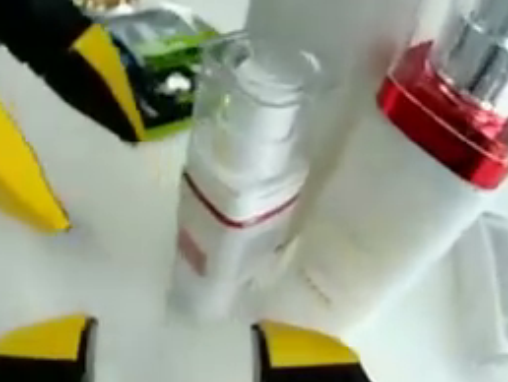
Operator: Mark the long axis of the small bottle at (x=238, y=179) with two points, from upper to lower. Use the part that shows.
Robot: (x=267, y=38) and (x=204, y=319)
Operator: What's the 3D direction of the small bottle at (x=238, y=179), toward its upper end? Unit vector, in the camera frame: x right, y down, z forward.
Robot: (0.19, -0.73, -0.66)
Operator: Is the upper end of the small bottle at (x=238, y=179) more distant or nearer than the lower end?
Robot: Nearer.
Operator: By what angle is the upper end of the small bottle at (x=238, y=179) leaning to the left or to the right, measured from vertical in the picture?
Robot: Right by 13°.
